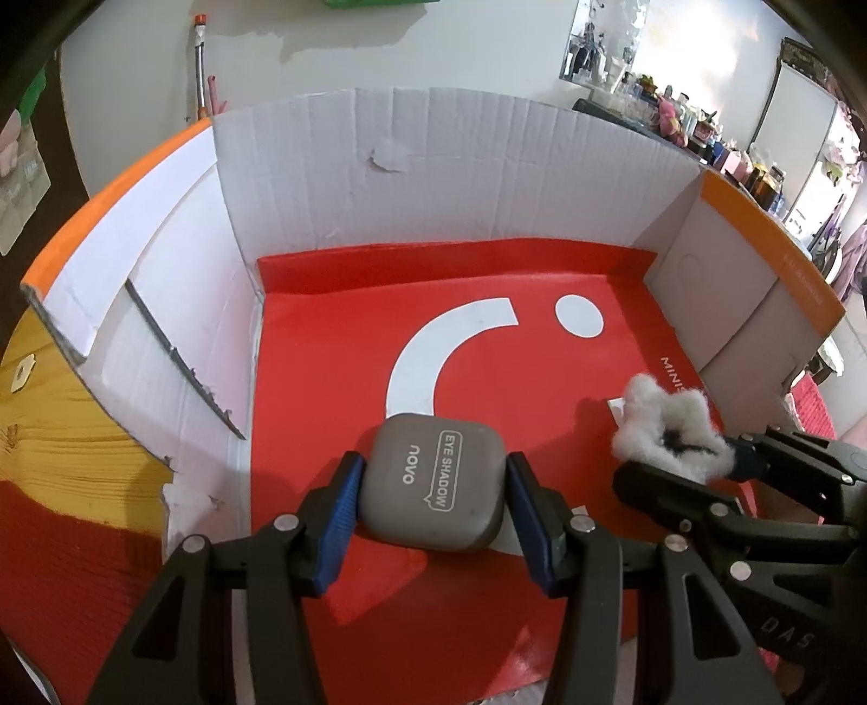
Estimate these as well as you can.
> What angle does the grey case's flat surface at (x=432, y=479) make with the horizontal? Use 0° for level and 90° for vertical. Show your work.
Normal (right, down, forward): x=0.07, y=-0.69, z=-0.72
Up: x=0.08, y=-0.61, z=-0.79
Result: 6°
